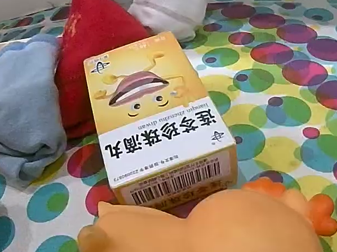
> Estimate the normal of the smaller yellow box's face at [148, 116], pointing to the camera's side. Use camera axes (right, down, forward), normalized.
x=-0.17, y=-0.64, z=-0.75
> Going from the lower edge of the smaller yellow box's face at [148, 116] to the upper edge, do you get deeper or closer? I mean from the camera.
deeper
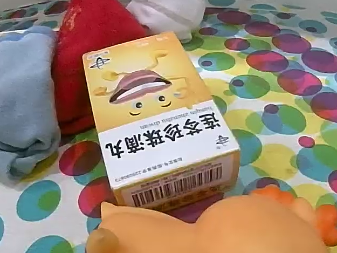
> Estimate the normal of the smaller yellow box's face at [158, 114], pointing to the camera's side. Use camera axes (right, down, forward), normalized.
x=-0.08, y=-0.65, z=-0.76
